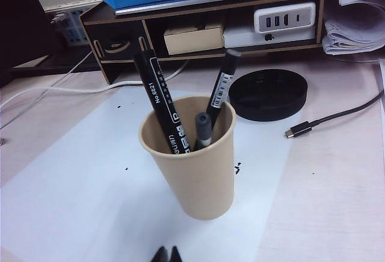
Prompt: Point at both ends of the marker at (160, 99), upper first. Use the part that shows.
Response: (135, 38) and (183, 154)

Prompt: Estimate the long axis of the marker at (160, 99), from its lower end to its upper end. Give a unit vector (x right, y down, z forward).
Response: x=-0.37, y=-0.92, z=-0.15

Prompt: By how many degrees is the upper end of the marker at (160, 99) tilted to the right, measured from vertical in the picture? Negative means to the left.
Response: -22

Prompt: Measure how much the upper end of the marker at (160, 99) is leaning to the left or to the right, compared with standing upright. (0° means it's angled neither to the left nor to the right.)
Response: 5° to the left

